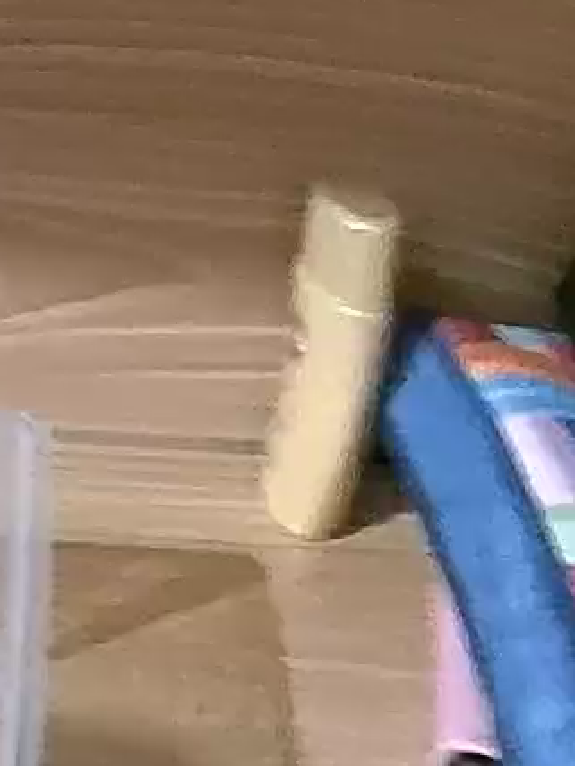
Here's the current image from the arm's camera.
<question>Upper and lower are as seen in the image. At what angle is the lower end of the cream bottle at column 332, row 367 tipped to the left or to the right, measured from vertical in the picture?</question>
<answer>9° left</answer>
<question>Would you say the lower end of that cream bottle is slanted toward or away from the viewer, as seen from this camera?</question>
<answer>away</answer>
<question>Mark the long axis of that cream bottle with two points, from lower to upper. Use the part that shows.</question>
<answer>column 299, row 540 and column 355, row 192</answer>
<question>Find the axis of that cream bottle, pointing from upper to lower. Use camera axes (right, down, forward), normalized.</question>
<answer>[-0.15, 0.86, 0.49]</answer>
